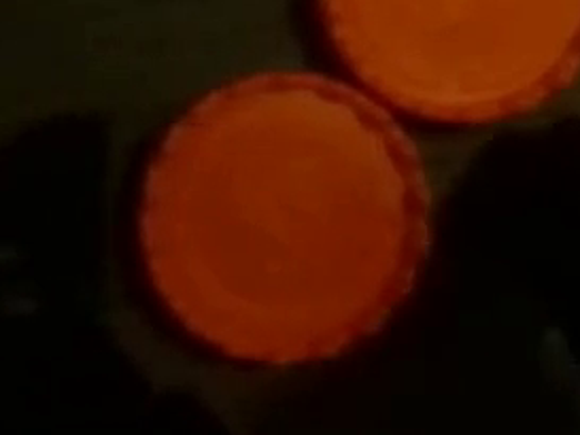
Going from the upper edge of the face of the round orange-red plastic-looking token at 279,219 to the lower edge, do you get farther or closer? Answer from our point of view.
Farther
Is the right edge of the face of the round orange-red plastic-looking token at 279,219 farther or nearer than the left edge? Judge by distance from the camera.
Farther
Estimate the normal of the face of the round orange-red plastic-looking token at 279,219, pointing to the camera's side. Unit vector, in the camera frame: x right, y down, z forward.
[0.20, 0.20, -0.96]
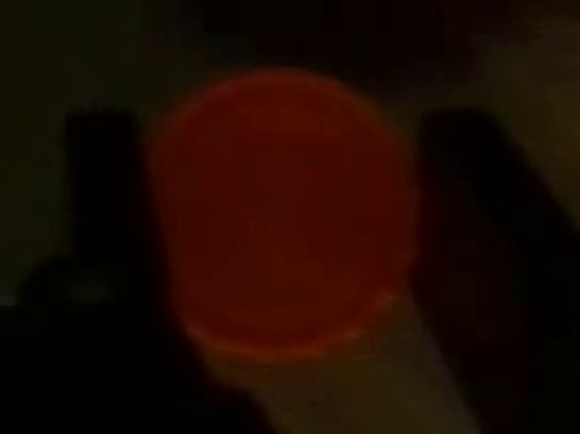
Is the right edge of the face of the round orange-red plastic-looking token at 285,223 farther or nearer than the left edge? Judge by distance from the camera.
Farther
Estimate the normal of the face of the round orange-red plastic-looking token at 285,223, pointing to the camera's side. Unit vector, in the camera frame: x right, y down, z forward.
[0.16, -0.23, -0.96]
